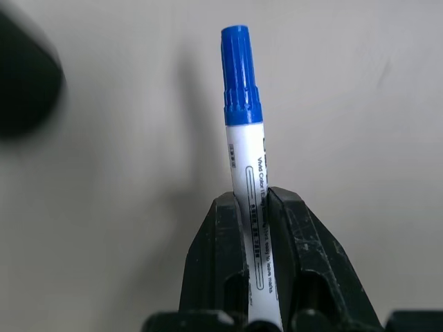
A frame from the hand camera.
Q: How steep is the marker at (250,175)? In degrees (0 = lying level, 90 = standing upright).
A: 10°
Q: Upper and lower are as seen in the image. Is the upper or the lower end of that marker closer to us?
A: the upper end
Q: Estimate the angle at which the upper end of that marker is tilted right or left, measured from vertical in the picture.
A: left by 6°
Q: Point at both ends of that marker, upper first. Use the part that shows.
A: (233,25) and (266,330)
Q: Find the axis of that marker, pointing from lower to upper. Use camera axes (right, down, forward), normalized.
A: (-0.12, -0.99, -0.12)
